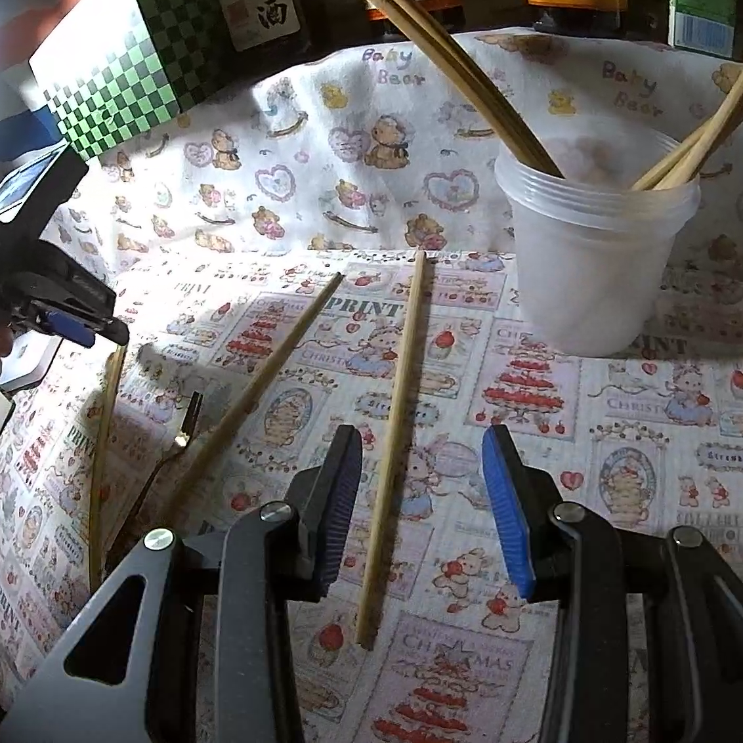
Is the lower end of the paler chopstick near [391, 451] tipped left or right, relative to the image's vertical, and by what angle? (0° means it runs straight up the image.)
9° left

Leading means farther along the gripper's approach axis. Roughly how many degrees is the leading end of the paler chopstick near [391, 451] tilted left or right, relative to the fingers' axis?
7° right

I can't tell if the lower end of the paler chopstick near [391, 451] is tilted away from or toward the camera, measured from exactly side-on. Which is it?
toward

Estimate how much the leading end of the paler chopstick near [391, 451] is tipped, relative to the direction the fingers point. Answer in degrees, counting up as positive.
34

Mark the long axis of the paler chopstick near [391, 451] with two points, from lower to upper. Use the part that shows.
[362, 648] and [423, 250]

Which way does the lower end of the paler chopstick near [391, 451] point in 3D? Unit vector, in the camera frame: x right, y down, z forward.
[-0.18, 0.81, -0.56]

